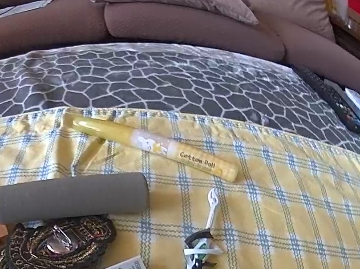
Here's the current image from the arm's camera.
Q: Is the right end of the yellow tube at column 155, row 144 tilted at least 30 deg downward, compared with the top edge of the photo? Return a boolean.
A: false
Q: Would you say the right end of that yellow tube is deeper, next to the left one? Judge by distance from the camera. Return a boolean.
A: false
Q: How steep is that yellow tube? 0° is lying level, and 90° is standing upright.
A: 2 deg
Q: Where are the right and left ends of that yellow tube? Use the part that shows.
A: column 237, row 176 and column 69, row 121
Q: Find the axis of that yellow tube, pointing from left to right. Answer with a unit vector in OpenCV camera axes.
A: [0.95, 0.29, -0.12]
